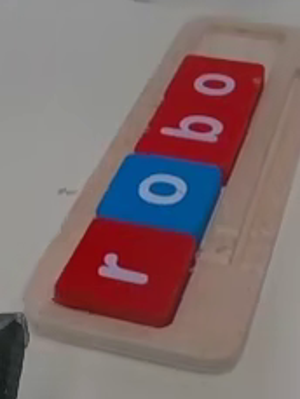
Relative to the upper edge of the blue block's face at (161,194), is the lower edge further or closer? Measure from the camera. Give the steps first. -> Normal (right, down, forward): (-0.03, -0.75, -0.66)
Result: Closer.
